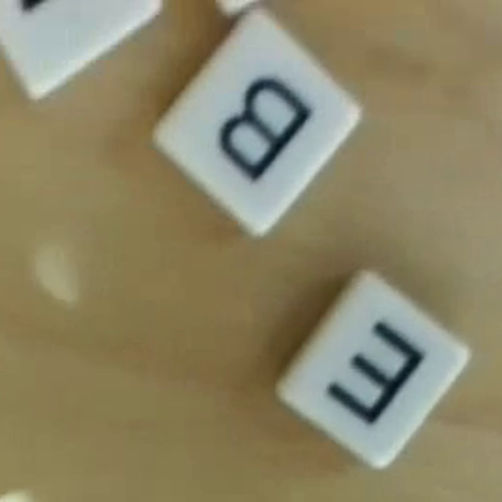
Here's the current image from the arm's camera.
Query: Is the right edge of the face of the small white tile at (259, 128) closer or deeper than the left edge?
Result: Deeper
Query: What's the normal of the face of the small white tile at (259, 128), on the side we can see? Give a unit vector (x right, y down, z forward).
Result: [0.19, 0.04, -0.98]
